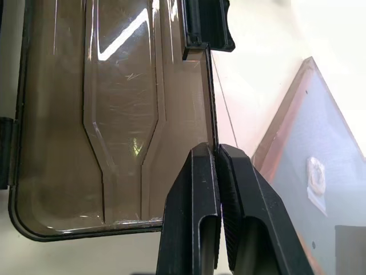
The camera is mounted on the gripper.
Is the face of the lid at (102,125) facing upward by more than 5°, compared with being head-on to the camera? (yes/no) yes
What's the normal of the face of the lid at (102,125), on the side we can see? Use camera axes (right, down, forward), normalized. (0.30, -0.24, -0.92)
